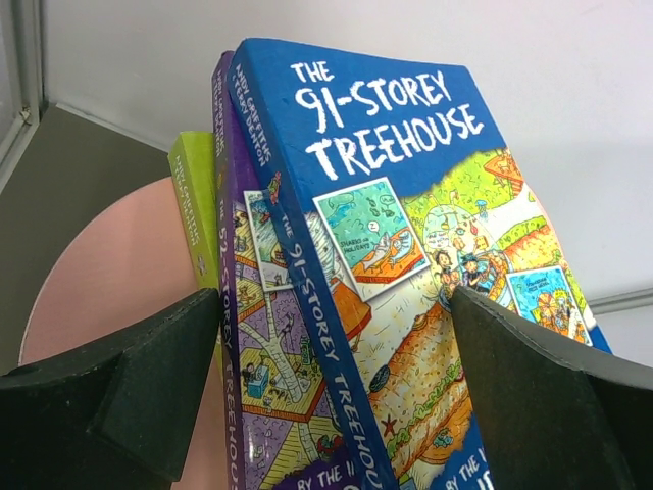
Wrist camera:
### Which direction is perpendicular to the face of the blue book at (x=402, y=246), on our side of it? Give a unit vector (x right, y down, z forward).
(0.44, -0.28, -0.85)

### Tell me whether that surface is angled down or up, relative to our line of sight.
up

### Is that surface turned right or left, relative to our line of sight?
right

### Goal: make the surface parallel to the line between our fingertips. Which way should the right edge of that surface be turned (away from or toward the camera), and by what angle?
turn it 28° toward the camera

